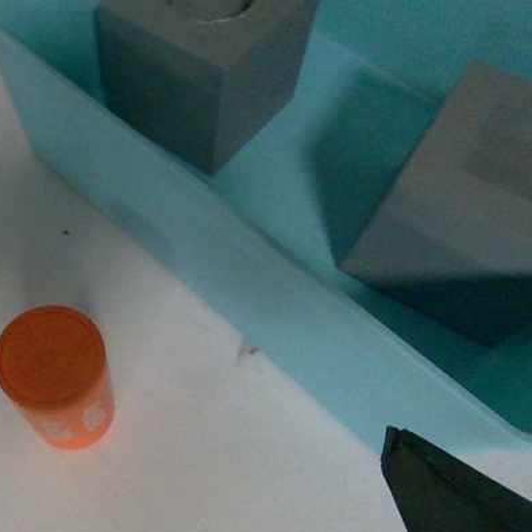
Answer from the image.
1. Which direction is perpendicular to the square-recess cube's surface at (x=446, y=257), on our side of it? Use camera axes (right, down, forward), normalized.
(-0.49, 0.66, -0.57)
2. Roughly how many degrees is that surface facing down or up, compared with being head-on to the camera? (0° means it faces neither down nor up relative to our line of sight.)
down by 44 degrees
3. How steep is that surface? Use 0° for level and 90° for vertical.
87 degrees
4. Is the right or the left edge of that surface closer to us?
right
